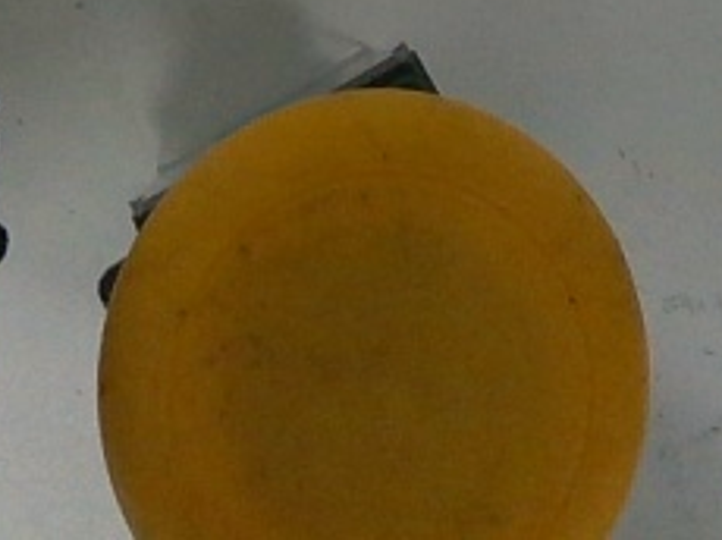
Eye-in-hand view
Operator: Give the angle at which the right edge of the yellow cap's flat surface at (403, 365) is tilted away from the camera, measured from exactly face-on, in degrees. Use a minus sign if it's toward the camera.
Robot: 7
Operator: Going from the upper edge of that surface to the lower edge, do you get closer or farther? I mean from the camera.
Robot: farther
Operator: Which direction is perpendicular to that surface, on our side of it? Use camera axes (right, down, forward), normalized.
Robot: [0.09, 0.09, -0.99]
